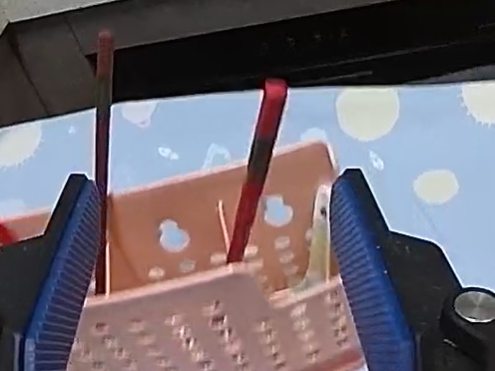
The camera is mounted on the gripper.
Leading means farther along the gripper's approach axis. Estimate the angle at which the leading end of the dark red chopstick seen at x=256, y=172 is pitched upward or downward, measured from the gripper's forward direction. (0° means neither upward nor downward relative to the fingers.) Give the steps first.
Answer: Ends: lower x=232, y=263; upper x=278, y=79
Axis, upper to lower (right, down, forward): x=-0.15, y=0.64, z=0.75
Fingers: x=-0.05, y=-0.48, z=0.88
Result: 68 degrees downward.
